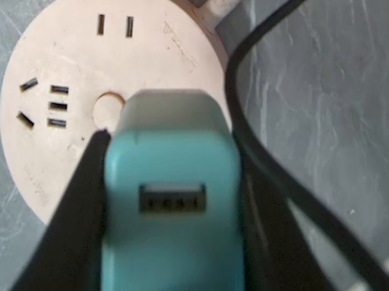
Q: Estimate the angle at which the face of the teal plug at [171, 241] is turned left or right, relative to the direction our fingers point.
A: 1 degree left
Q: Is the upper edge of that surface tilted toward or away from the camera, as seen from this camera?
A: Toward the camera
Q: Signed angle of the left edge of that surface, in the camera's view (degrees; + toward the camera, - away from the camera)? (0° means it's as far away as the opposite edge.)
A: 0
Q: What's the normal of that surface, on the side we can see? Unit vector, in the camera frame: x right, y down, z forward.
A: x=0.04, y=0.28, z=-0.96
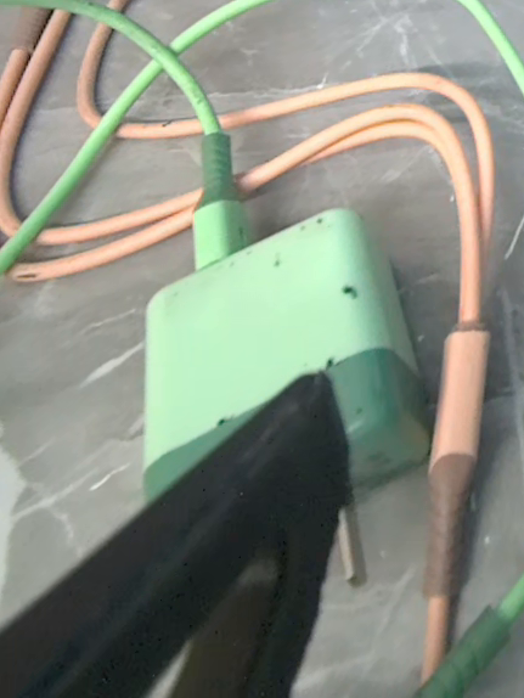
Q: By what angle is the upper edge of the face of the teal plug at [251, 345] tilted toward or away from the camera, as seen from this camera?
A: 25 degrees away from the camera
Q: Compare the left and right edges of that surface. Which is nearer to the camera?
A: The right edge
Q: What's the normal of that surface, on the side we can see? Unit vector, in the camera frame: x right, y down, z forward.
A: x=-0.43, y=-0.38, z=-0.82
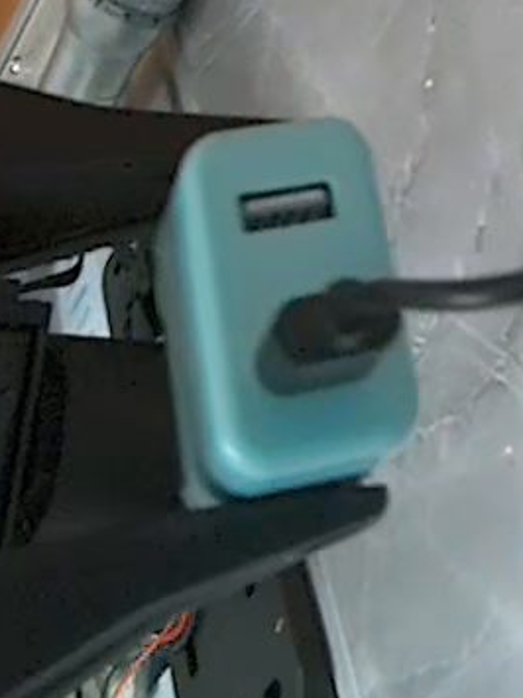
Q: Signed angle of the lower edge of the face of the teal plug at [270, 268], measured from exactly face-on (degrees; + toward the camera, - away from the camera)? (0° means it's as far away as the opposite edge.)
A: 16
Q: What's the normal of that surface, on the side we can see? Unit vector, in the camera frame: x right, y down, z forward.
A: x=0.15, y=-0.23, z=-0.96
